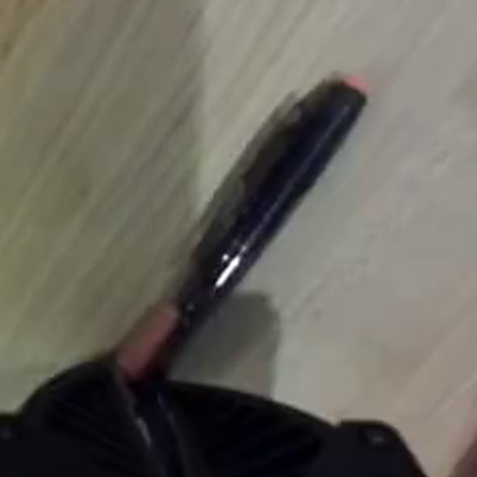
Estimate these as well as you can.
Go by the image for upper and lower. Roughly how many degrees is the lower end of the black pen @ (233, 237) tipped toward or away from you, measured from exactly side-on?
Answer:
Toward by 1 deg
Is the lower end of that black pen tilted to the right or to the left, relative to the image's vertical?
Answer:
Left
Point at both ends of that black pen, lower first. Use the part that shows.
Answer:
(134, 379) and (347, 72)
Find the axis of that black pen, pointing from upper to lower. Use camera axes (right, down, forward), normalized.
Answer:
x=-0.54, y=0.84, z=-0.01
